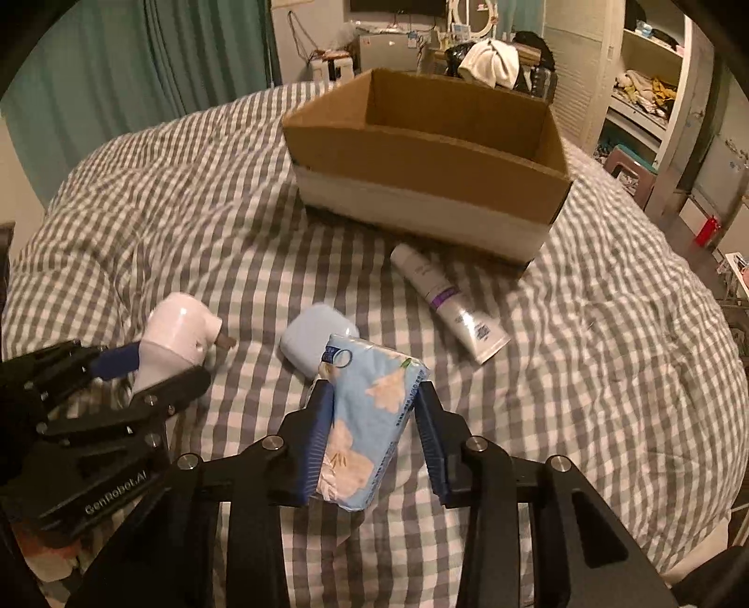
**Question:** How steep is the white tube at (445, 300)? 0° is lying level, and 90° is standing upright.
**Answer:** 2°

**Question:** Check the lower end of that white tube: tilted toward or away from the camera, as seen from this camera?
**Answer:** toward

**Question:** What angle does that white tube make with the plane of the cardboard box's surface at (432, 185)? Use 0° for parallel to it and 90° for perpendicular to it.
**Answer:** 35°

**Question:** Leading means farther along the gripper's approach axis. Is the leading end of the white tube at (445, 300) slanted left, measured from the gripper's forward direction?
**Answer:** yes

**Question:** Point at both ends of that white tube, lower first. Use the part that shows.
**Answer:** (495, 354) and (394, 248)

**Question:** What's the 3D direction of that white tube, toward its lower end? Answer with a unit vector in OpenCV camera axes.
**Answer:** (0.55, 0.68, -0.48)

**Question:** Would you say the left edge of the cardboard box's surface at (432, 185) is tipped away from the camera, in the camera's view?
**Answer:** yes

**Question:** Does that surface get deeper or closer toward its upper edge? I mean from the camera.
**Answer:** closer

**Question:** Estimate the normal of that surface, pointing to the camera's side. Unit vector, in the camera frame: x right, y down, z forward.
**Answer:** (-0.35, 0.80, -0.49)

